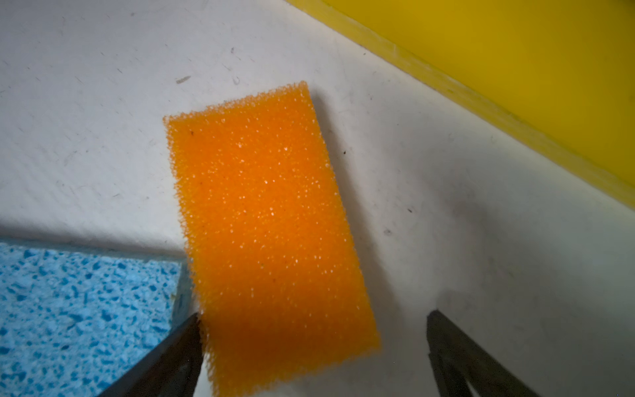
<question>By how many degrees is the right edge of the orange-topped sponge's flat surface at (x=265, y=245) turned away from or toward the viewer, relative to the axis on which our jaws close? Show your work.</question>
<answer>Normal (right, down, forward): (0.05, -0.14, -0.99)
Line between the fingertips: (1.00, 0.00, 0.01)
Result: 2° away</answer>
